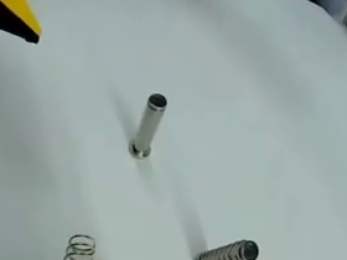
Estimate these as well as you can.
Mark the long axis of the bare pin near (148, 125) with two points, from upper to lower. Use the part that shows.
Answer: (160, 94) and (135, 157)
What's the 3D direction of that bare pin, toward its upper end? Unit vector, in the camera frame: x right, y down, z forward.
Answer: [0.32, -0.56, -0.77]
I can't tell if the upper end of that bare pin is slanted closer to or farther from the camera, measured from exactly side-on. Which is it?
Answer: closer
